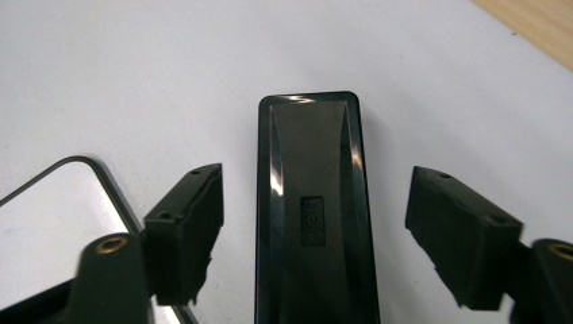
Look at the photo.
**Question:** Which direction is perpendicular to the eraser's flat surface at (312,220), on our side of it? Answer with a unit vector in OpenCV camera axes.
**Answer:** x=-0.09, y=-0.30, z=-0.95

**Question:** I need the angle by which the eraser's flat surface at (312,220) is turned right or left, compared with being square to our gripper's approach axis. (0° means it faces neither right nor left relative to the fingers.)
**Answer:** 7 degrees left.

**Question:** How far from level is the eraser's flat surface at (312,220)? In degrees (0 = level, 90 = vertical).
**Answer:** 1 degree.

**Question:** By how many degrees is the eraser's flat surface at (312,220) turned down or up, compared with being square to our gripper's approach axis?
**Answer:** 36 degrees up.

